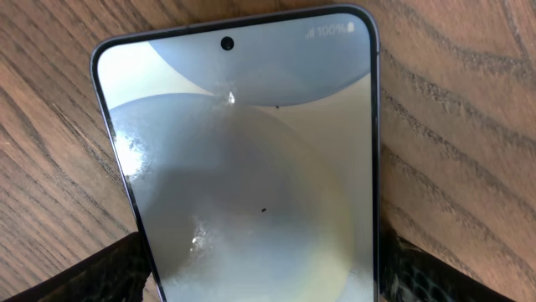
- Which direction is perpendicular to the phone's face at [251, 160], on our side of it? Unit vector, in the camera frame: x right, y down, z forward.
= x=-0.03, y=0.25, z=-0.97
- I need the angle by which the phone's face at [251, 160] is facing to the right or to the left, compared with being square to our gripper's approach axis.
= Left by 2°
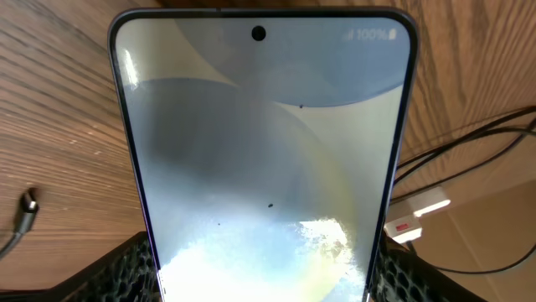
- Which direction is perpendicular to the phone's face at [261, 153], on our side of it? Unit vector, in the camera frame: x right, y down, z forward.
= x=-0.06, y=0.35, z=-0.93
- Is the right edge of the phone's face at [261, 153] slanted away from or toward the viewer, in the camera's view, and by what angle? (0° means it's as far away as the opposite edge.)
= Toward by 5°
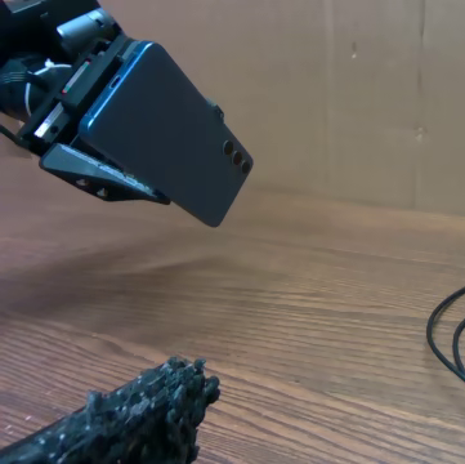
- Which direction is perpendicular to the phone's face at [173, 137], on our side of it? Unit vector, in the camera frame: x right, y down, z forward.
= x=0.79, y=0.29, z=-0.54
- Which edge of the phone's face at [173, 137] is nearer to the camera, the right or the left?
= Left
